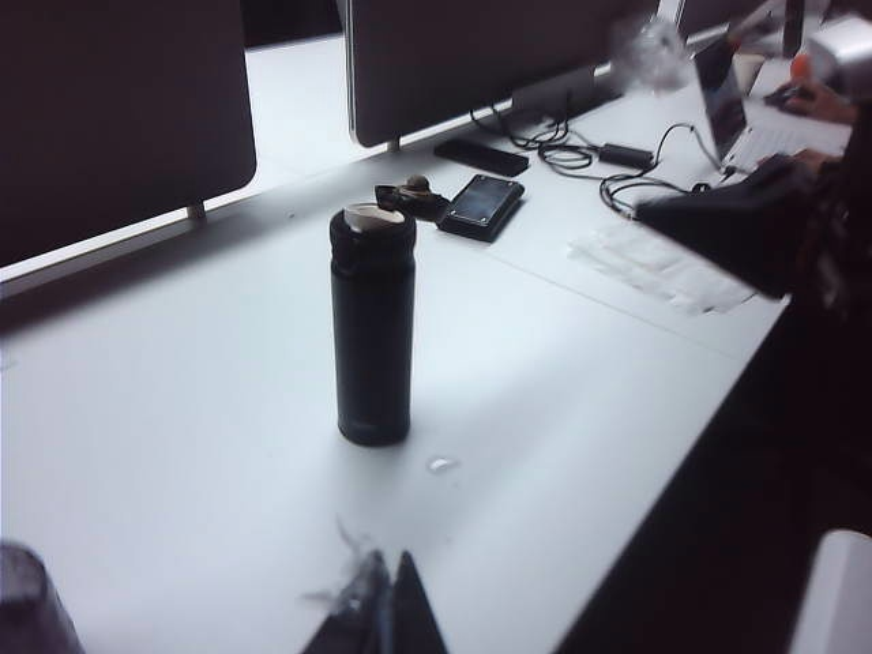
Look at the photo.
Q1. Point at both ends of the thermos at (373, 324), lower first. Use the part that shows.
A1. (374, 446) and (372, 202)

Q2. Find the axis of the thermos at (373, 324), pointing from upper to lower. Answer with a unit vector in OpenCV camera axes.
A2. (-0.06, 0.78, 0.62)

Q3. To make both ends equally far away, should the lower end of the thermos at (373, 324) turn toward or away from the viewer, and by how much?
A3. turn it toward the viewer by 40°

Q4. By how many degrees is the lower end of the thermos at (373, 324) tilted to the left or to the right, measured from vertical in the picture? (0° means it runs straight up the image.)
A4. 0°

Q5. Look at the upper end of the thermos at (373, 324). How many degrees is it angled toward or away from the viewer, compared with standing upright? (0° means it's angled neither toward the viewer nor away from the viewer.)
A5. toward by 2°

